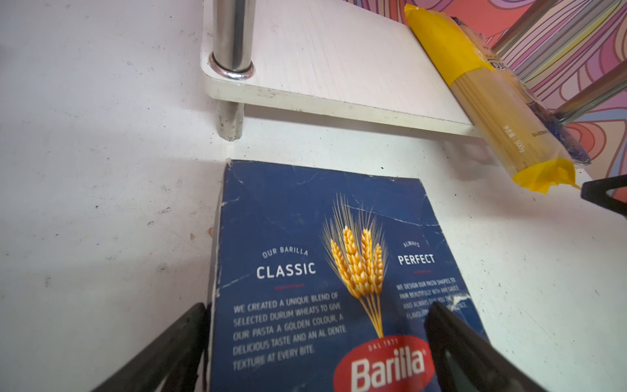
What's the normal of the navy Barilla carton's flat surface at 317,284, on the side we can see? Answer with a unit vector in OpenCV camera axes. [0.31, -0.54, -0.78]
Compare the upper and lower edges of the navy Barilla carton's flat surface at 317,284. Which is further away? upper
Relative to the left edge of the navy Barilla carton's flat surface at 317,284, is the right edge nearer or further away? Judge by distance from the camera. further away
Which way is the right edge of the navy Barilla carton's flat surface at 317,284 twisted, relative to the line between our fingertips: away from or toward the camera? away
